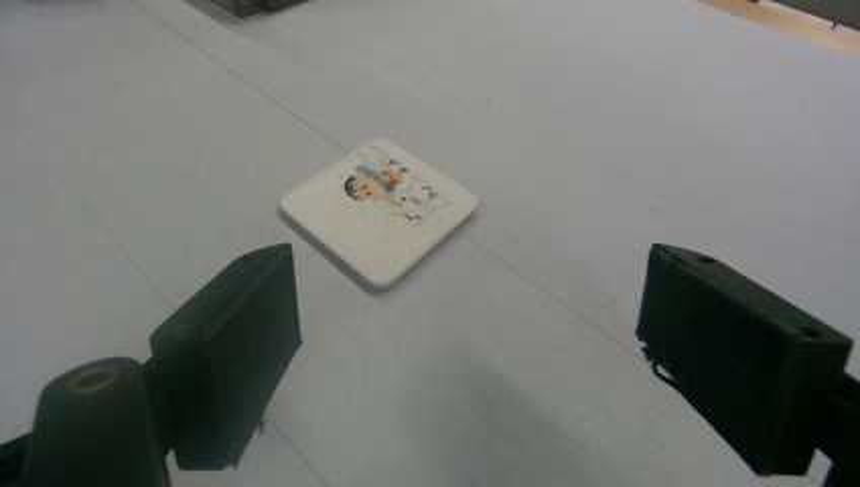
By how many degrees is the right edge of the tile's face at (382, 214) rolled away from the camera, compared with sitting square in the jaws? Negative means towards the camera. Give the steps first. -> Normal (right, down, forward): x=0.06, y=-0.57, z=-0.82
Line between the fingertips: x=1.00, y=0.01, z=0.01
Result: 3
